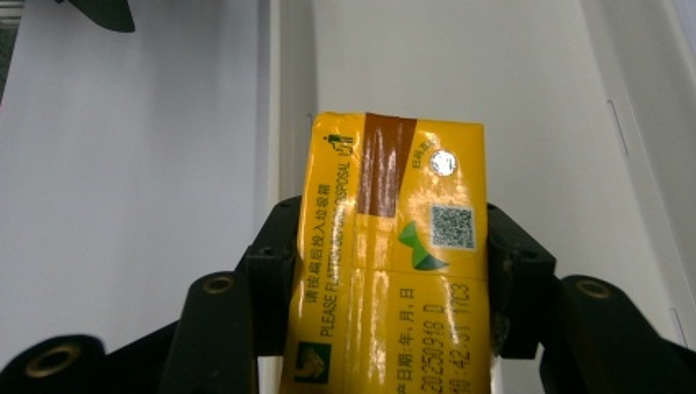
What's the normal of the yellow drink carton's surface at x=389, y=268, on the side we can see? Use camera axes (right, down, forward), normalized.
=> x=-0.01, y=-0.31, z=-0.95
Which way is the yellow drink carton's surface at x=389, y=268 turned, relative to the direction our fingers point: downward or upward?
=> Upward
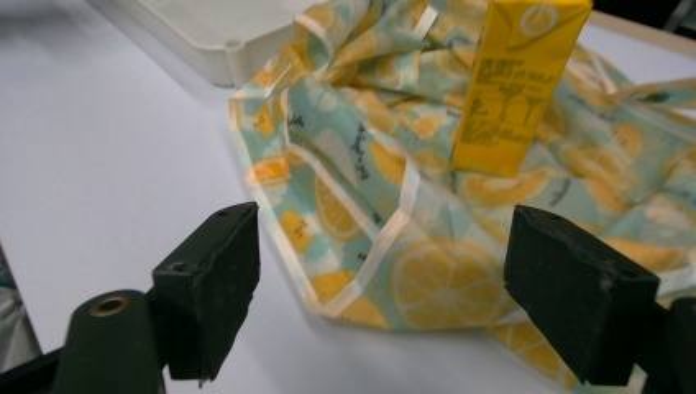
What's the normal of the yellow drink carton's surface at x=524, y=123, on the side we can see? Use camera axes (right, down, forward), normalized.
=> x=-0.29, y=0.72, z=-0.63
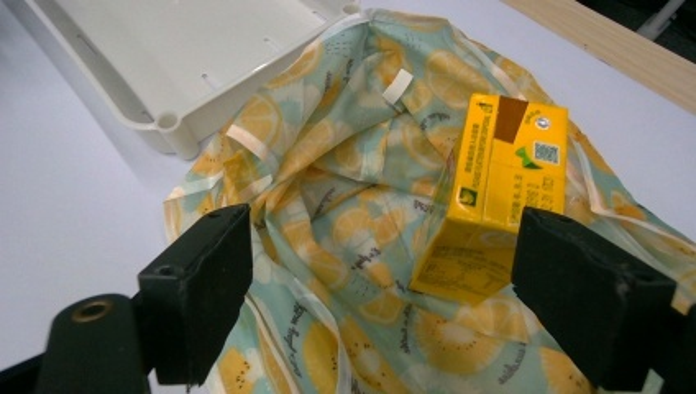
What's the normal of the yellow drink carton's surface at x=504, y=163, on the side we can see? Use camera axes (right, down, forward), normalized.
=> x=-0.03, y=-0.47, z=-0.88
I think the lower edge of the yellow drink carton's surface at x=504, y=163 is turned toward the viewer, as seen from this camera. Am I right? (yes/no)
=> Yes
